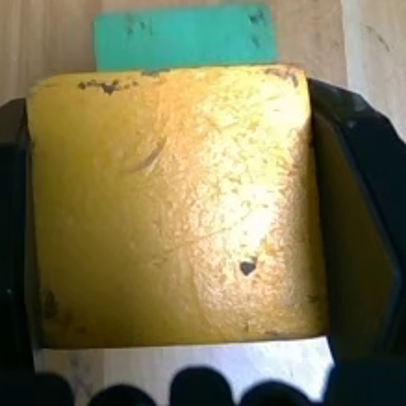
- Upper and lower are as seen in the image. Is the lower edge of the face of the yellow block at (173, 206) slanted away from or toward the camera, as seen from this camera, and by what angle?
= 1° away from the camera
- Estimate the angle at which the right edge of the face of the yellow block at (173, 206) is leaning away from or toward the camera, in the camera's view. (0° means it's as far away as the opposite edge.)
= 3° away from the camera
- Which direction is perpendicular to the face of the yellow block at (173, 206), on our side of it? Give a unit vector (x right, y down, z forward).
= [0.08, 0.01, -1.00]
